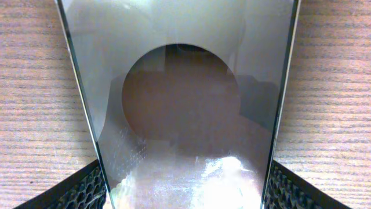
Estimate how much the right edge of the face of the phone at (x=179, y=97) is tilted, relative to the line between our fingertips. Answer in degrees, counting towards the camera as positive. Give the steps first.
Normal (right, down, forward): (-0.01, 0.34, -0.94)
Line between the fingertips: (1.00, 0.01, -0.01)
Result: 0
